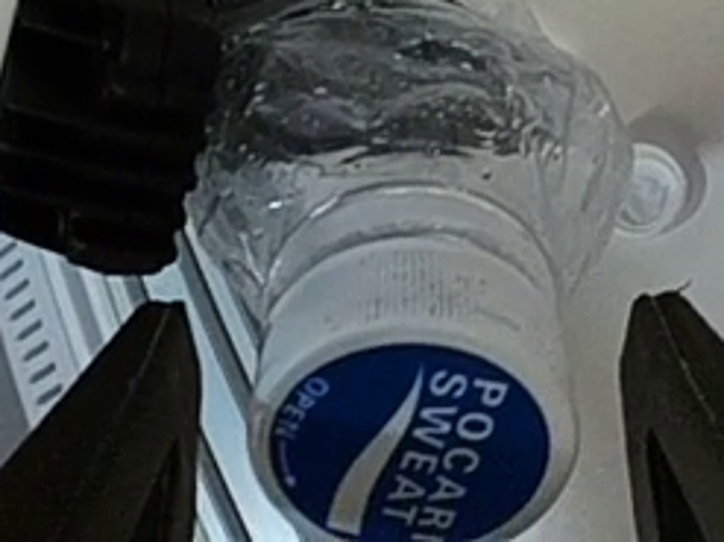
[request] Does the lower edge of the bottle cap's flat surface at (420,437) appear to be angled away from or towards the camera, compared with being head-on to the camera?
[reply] away from the camera
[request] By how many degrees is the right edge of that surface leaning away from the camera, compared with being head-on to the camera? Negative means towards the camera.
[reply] 0
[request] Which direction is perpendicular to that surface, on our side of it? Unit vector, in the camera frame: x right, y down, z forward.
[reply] (-0.05, 0.46, -0.89)
